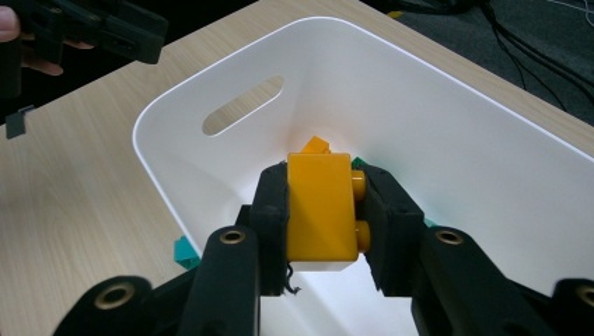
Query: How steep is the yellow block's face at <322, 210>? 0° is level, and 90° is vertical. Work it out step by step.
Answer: Normal (right, down, forward): x=-0.04, y=-0.36, z=-0.93
Up: x=-0.06, y=-0.53, z=-0.84
Result: 11°
